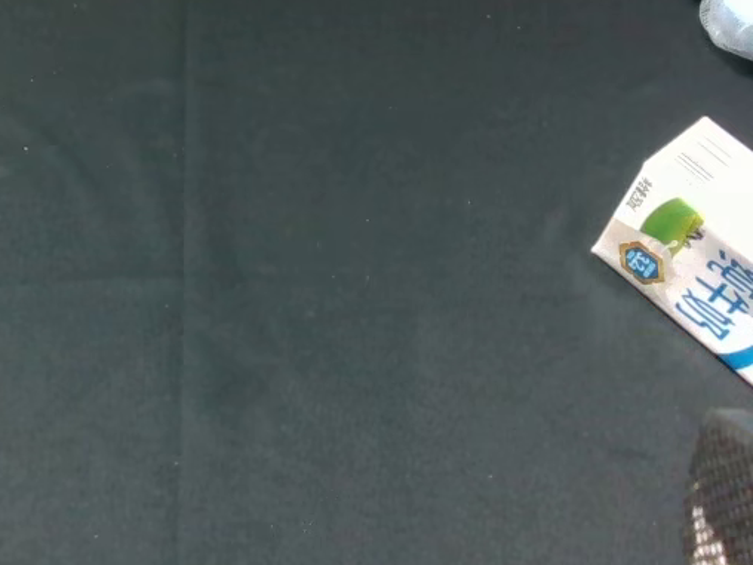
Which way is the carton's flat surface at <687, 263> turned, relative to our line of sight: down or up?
down
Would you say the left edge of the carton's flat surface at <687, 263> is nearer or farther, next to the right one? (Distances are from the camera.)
farther
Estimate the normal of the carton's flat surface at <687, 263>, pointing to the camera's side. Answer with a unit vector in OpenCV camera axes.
[-0.70, 0.56, -0.45]
